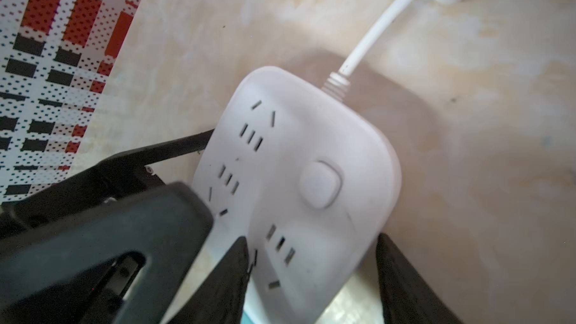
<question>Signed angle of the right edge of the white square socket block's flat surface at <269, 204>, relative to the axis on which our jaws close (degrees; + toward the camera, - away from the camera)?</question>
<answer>29</answer>
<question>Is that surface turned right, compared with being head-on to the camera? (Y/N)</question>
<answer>N</answer>
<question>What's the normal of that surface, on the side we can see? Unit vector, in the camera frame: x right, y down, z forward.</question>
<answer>(-0.56, -0.03, -0.83)</answer>
